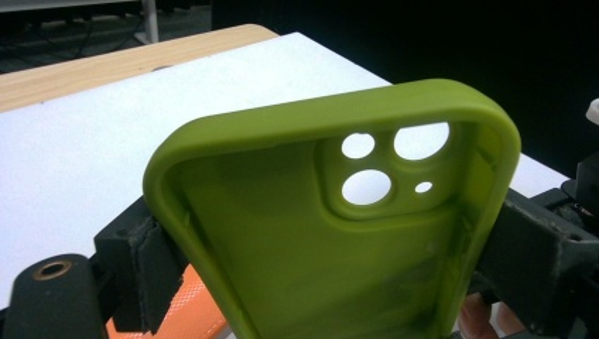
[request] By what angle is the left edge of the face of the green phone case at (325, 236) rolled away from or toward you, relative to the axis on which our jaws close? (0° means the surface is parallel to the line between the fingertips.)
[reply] 5 deg toward
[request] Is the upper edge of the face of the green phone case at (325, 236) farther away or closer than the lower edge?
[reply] Closer
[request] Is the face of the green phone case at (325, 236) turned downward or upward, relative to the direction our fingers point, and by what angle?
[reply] 10 deg down
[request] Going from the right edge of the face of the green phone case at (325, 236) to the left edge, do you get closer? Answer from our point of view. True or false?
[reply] True
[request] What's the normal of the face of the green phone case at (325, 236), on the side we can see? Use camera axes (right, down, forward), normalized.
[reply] [0.08, 0.48, -0.87]
